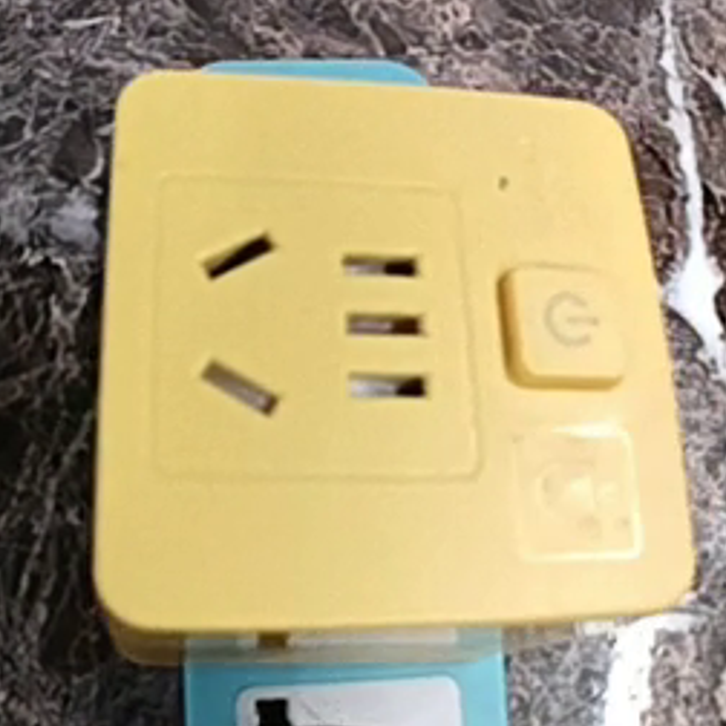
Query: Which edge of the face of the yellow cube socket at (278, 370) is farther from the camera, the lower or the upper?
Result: upper
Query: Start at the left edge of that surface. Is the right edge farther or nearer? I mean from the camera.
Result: farther
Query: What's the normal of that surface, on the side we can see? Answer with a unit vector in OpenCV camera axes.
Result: x=0.21, y=-0.32, z=-0.92
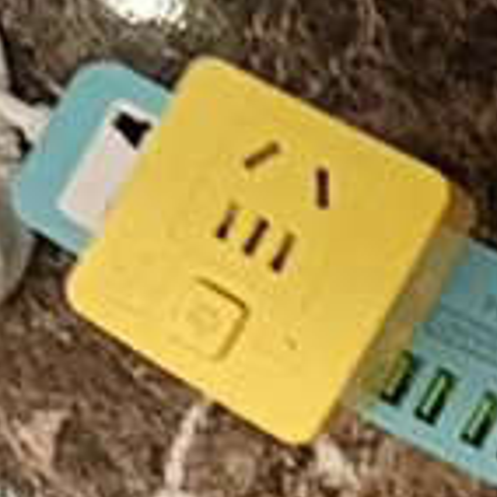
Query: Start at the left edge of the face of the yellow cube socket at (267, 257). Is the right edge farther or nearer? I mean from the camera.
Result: nearer
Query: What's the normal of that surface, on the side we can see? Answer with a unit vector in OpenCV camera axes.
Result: x=-0.26, y=-0.06, z=-0.96
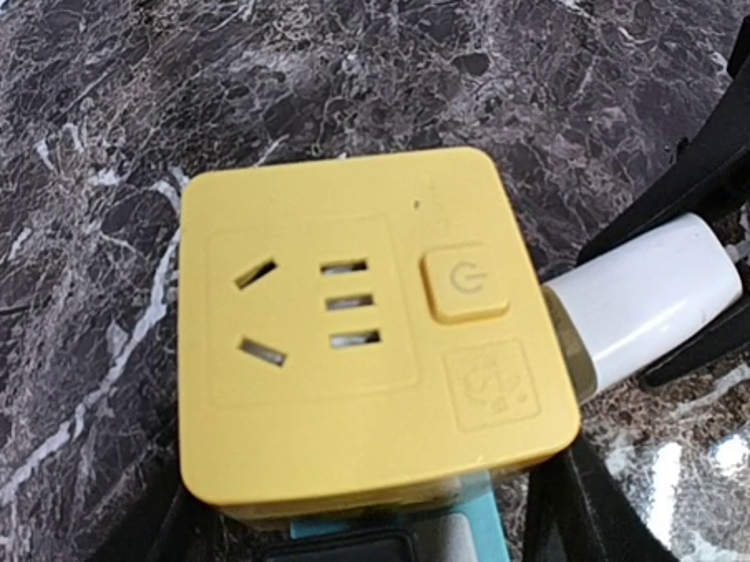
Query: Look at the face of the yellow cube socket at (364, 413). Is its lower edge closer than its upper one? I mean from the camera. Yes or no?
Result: yes
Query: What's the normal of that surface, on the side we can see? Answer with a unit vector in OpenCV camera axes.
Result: x=0.06, y=-0.47, z=-0.88
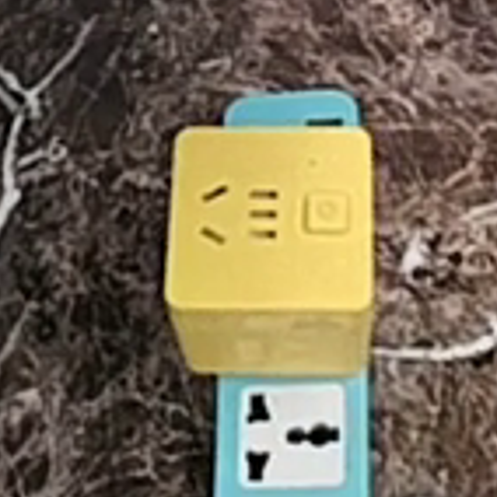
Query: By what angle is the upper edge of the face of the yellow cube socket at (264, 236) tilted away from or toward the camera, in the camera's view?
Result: away by 24 deg
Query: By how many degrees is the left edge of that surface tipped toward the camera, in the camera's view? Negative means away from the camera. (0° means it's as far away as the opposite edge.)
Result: -5
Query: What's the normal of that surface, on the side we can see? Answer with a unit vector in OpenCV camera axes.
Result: x=-0.09, y=-0.40, z=-0.91
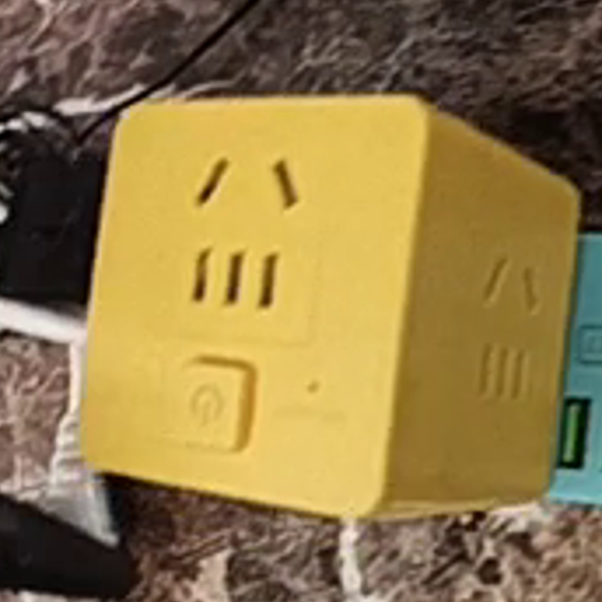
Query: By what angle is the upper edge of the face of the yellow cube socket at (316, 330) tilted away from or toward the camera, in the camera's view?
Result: away by 8 deg
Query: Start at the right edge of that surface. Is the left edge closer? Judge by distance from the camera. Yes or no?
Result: no
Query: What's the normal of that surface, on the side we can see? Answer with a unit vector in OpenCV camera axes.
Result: x=-0.56, y=-0.14, z=-0.82
